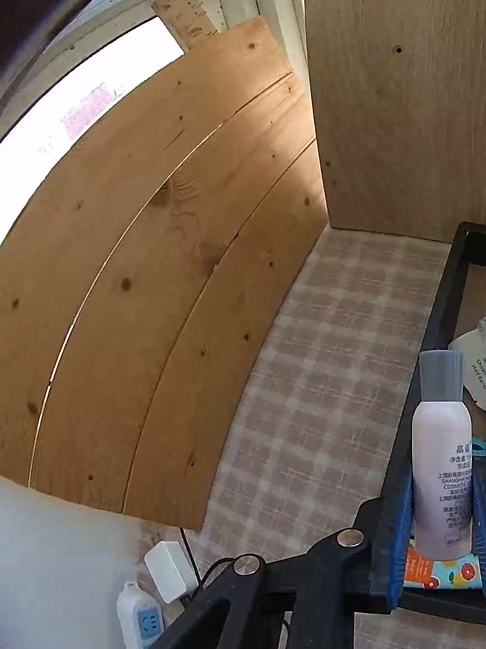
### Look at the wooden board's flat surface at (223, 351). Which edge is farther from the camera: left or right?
right

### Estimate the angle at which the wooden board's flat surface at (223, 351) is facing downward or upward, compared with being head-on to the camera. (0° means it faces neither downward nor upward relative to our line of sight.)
6° down

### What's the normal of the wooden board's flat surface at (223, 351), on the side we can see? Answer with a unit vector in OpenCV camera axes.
x=0.61, y=0.05, z=-0.79

